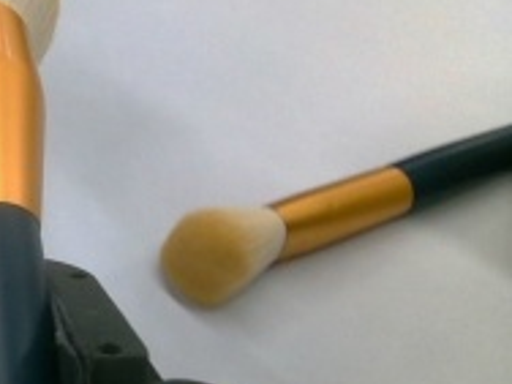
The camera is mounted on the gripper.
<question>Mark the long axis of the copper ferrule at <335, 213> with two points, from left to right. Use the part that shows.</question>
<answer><268, 238> and <411, 184></answer>
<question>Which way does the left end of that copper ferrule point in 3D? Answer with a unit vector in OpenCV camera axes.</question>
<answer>[-0.77, 0.30, -0.56]</answer>
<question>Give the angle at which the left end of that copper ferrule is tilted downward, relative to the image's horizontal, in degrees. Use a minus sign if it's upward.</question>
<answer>21</answer>
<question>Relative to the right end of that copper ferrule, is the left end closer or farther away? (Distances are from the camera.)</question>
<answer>Closer</answer>
